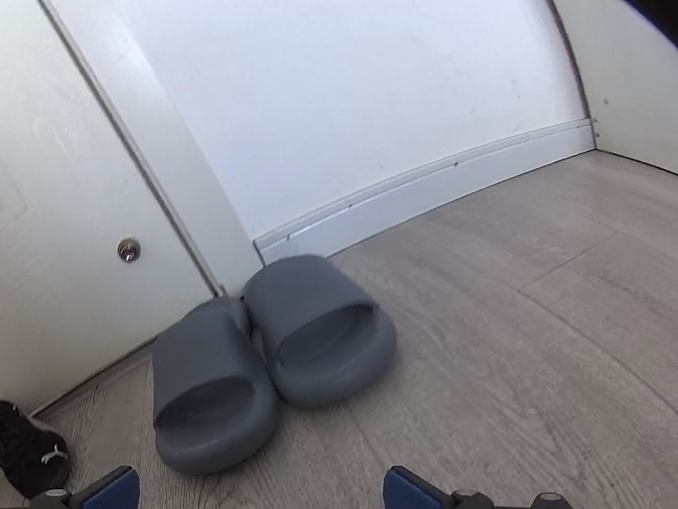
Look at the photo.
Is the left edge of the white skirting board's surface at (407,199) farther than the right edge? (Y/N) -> N
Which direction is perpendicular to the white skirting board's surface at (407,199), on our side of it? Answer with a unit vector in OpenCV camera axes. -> (0.35, 0.23, -0.91)
